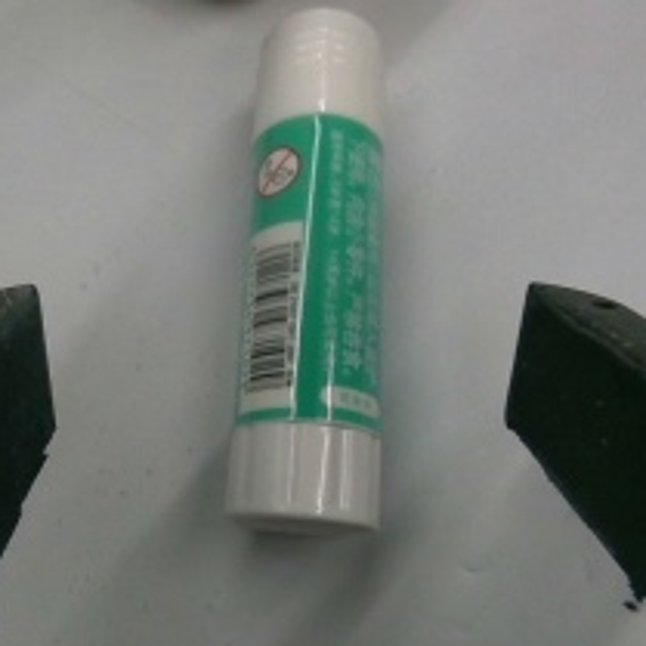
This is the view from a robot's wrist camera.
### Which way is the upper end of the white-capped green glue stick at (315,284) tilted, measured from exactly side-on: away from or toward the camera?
away from the camera

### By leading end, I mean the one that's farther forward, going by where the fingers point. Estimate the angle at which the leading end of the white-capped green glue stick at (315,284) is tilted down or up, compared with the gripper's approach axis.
54° up

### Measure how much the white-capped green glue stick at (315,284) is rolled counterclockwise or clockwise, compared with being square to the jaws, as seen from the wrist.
6° clockwise

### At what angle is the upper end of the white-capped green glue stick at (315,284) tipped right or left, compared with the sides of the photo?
4° right

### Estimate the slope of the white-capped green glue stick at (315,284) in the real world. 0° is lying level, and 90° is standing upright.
0°

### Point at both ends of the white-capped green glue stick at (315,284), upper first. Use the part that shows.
(332,10) and (299,532)

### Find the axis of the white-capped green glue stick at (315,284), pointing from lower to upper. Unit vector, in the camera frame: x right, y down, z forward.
(0.05, -0.92, 0.39)

